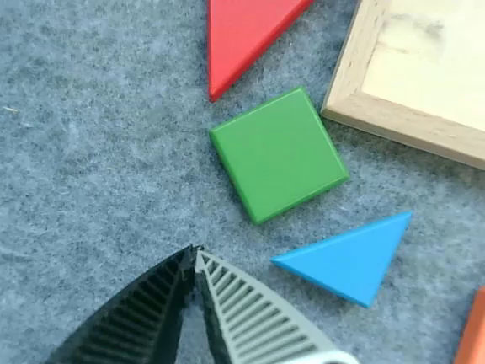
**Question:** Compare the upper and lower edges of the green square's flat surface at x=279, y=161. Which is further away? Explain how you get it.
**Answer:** Normal (right, down, forward): (0.03, -0.12, -0.99)
Result: Upper

